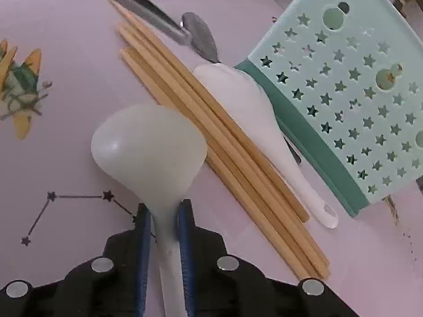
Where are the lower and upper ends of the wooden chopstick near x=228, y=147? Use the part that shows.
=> x=325, y=278 and x=121, y=23
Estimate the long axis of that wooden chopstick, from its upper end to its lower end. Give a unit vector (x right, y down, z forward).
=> (0.62, 0.78, -0.03)
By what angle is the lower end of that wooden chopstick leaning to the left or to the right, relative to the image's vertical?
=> right by 39°
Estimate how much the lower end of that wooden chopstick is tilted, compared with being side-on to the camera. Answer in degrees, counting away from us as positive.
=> -2
